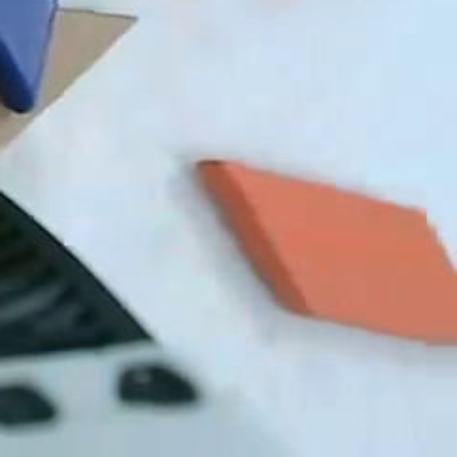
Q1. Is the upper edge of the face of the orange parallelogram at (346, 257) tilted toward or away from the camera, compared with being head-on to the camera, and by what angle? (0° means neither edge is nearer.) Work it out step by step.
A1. Normal (right, down, forward): [0.60, -0.06, -0.80]
Result: away by 4°

